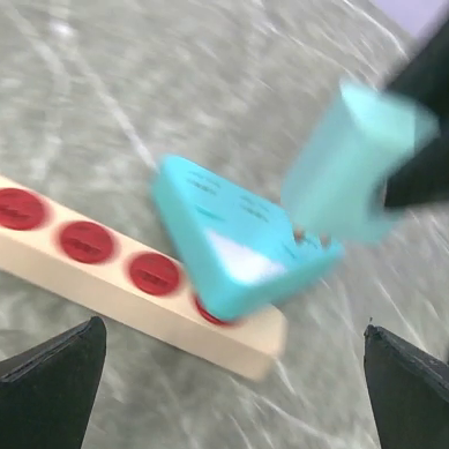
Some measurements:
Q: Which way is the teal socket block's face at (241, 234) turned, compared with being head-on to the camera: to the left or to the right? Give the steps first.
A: Normal (right, down, forward): (0.41, -0.75, -0.52)
Result: To the right
